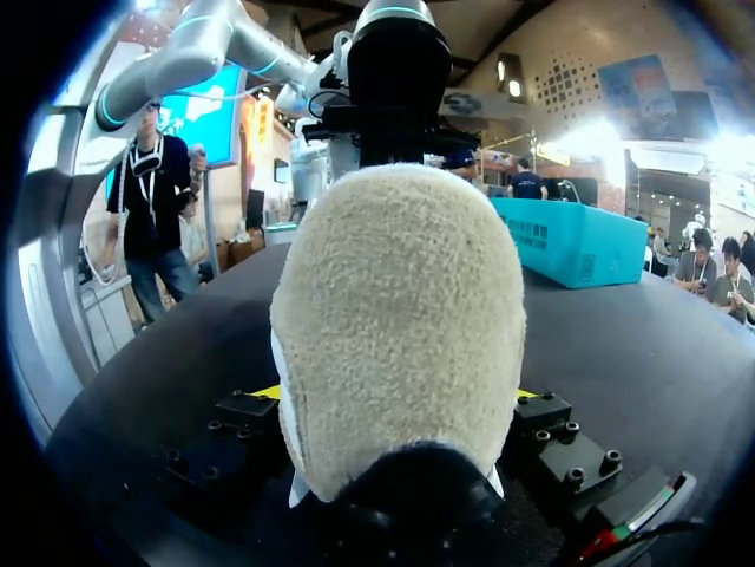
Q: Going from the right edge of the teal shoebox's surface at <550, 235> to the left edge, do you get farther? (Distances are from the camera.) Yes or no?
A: Yes.
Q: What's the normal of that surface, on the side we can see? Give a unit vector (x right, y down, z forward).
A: x=-1.00, y=0.03, z=-0.08
